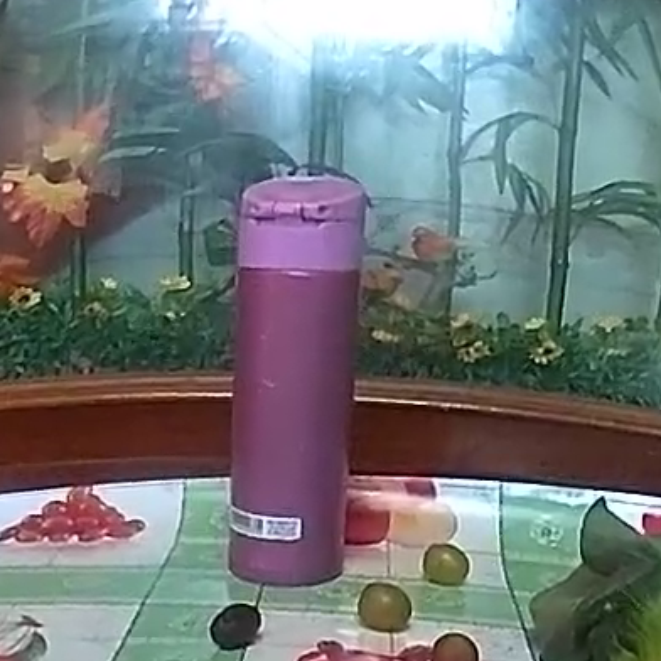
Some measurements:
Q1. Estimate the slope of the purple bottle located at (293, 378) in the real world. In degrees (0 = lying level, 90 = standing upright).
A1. 89°

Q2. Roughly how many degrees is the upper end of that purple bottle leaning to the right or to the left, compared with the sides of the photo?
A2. Right by 3°

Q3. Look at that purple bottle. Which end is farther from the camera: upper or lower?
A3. Lower

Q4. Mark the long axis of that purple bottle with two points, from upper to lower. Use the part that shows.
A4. (305, 174) and (282, 585)

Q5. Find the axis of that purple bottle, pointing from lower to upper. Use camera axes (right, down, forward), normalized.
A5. x=0.06, y=-0.99, z=-0.11

